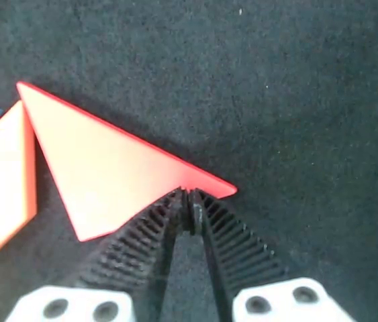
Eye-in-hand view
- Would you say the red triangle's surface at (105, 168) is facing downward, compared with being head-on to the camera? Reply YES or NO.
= YES
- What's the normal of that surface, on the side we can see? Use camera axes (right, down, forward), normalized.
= [-0.07, 0.16, -0.98]
